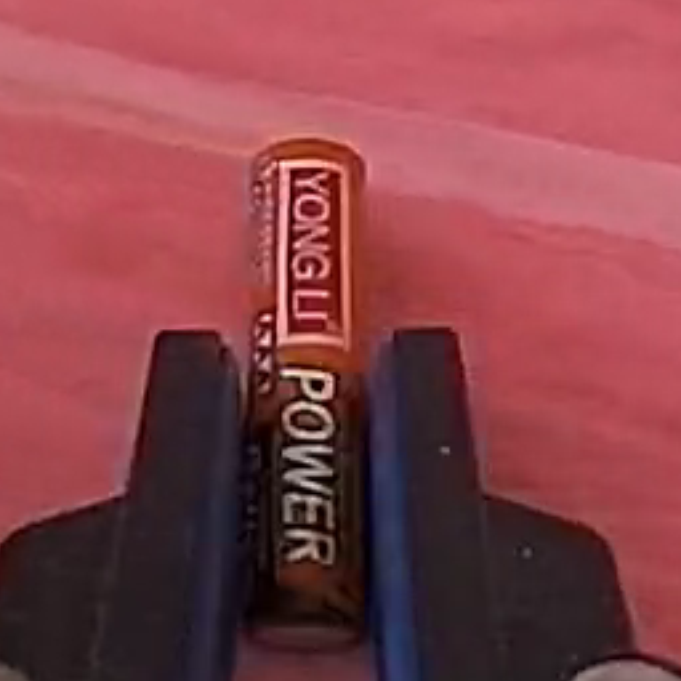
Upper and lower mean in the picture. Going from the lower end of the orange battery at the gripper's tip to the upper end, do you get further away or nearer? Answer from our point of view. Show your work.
Ends: upper (312,139); lower (305,647)
Axis, lower to upper (right, down, forward): (0.00, -0.86, 0.50)
Result: Further away

